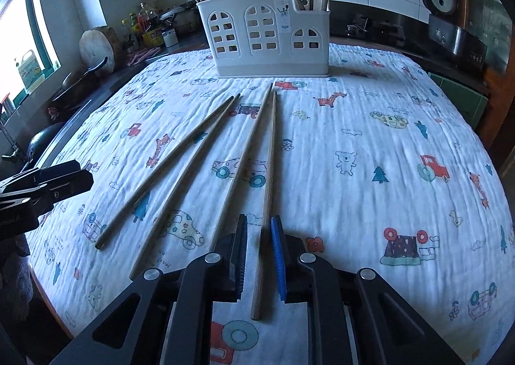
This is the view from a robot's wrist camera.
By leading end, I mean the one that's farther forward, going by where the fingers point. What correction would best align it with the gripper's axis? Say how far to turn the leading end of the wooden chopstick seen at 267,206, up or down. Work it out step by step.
Ends: upper 275,91; lower 255,320
Axis, lower to upper (right, down, forward): x=0.10, y=-0.83, z=0.55
Fingers: x=-0.01, y=-0.31, z=0.95
Result: Turn it down by 38°.
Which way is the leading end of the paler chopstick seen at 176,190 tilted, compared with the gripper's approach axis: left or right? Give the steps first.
Ends: upper 232,105; lower 131,279
Axis, lower to upper (right, down, forward): x=0.30, y=-0.80, z=0.52
Fingers: x=-0.01, y=-0.31, z=0.95
Result: Right.
